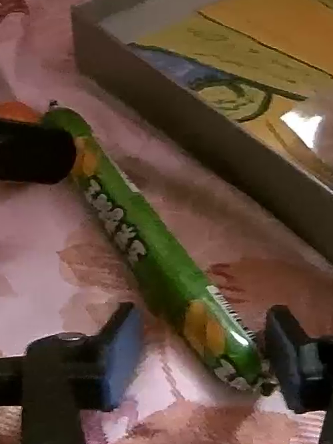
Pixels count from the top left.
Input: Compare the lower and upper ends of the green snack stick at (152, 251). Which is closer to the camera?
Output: The lower end
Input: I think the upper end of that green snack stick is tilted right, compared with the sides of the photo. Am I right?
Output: No
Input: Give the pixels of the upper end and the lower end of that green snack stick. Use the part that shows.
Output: (52, 105) and (256, 392)
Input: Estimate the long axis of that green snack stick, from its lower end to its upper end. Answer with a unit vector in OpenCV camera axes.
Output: (-0.54, -0.72, 0.43)
